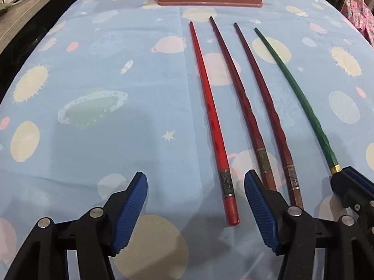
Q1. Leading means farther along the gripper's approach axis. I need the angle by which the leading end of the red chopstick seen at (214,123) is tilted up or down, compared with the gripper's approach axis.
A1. up by 43°

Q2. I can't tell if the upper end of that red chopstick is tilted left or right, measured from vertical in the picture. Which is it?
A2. left

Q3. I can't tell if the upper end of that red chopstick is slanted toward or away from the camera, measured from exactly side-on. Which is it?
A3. away from the camera

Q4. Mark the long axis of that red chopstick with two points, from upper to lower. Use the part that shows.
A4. (190,22) and (234,225)

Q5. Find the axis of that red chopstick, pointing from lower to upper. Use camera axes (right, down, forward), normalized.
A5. [-0.11, -0.89, 0.45]

